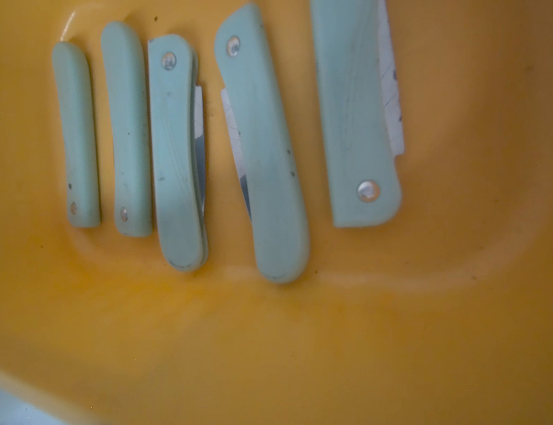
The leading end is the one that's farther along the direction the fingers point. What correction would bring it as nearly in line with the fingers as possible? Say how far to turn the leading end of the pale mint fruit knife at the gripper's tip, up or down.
turn it 62° down

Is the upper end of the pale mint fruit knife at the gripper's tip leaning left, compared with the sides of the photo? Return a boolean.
true

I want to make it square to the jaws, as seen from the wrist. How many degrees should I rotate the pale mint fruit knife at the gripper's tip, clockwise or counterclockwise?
turn it 15° clockwise

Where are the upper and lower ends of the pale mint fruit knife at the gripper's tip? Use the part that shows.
(232,7) and (289,281)

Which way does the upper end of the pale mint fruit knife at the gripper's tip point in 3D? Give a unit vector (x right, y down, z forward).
(-0.22, -0.98, 0.02)

